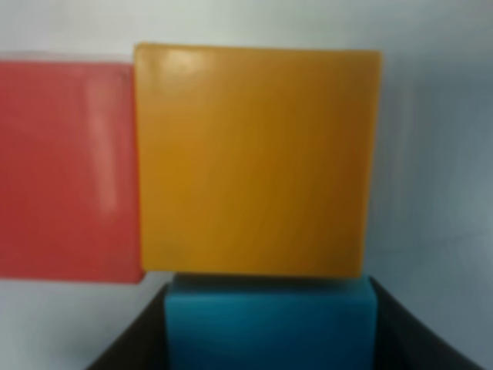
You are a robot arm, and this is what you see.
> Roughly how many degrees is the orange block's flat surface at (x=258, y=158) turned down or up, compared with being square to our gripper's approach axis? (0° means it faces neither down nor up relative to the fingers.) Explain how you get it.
Normal (right, down, forward): (-0.03, 0.28, -0.96)
Fingers: (-0.03, -0.38, 0.92)
Result: 6 degrees up
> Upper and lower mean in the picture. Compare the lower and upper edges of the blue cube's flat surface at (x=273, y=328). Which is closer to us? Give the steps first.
Normal (right, down, forward): (-0.01, 0.26, -0.96)
Result: upper
